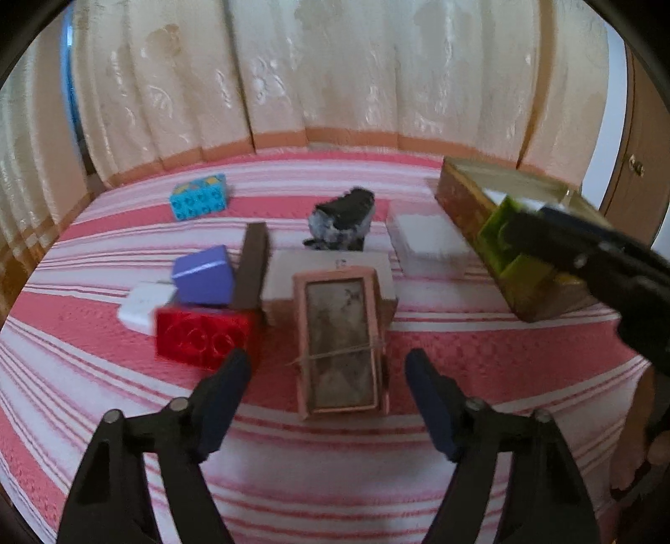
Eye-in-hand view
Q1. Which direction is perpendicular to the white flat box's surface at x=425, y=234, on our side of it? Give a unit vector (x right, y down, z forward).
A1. [-0.01, -0.72, -0.69]

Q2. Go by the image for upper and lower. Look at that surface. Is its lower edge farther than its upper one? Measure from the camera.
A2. No.

